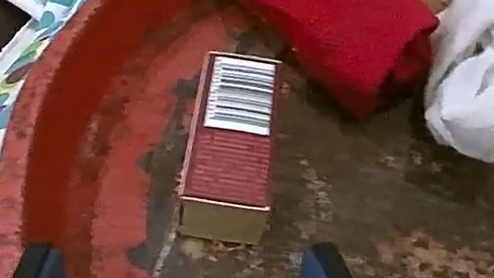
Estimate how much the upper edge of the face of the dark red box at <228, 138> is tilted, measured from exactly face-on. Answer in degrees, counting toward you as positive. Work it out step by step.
Normal (right, down, forward): [0.11, -0.54, -0.83]
Result: -33
